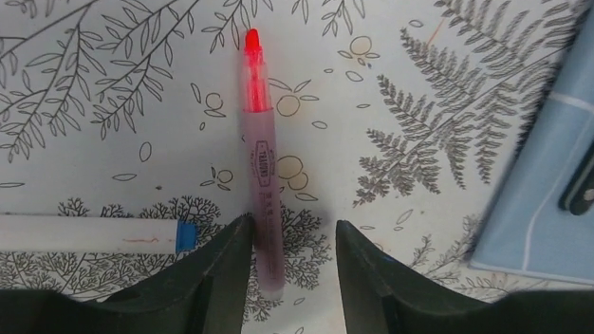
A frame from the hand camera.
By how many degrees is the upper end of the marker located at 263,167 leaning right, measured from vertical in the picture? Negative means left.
-4
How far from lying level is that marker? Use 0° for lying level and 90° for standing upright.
1 degree.
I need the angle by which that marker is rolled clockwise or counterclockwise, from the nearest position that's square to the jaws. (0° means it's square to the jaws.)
2 degrees counterclockwise.
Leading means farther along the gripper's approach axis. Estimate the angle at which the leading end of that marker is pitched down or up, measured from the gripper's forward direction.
65 degrees up.
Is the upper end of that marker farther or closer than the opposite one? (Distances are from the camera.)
Closer.
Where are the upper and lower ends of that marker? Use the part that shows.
252,29 and 273,300
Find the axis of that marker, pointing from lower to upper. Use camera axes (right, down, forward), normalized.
x=-0.03, y=-0.92, z=-0.38
